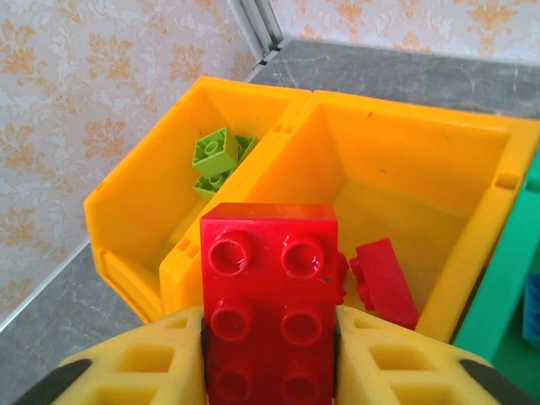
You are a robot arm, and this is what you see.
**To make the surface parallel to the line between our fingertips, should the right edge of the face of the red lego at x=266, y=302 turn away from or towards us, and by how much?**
Turn it 3° away from us

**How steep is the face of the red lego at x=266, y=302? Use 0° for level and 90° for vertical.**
50°

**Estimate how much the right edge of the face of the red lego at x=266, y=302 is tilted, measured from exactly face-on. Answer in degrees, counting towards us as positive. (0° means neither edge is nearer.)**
5

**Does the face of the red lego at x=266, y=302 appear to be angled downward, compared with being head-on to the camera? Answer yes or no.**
Yes

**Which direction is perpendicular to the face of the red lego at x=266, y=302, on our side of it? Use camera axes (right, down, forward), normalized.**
[-0.07, 0.14, -0.99]

